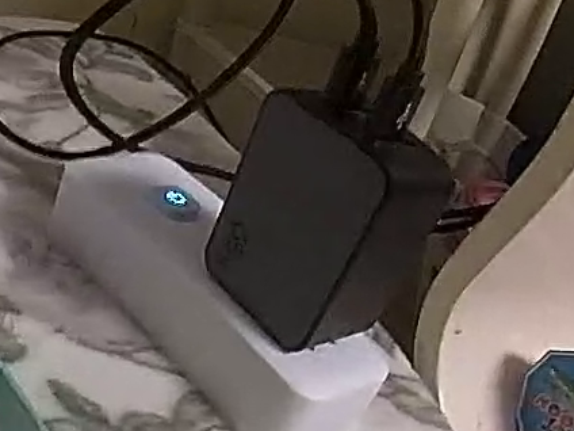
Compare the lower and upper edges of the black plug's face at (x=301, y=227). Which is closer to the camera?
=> Upper
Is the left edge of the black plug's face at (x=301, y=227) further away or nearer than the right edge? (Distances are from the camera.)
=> Further away
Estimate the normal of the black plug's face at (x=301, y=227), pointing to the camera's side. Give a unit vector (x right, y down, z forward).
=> (-0.59, 0.15, -0.79)
